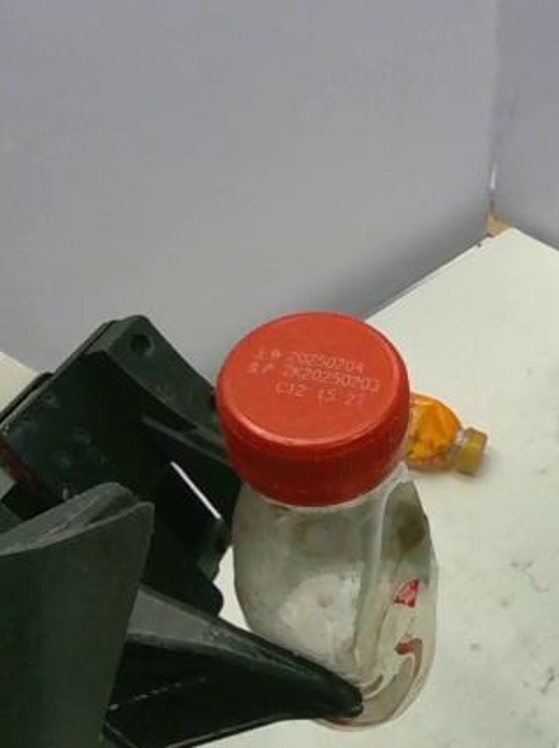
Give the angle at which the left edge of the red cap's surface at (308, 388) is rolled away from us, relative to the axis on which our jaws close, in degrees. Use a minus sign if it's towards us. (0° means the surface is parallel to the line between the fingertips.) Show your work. Normal (right, down, forward): [-0.11, -0.56, -0.82]
Line between the fingertips: [0.99, 0.00, -0.12]
Result: 1
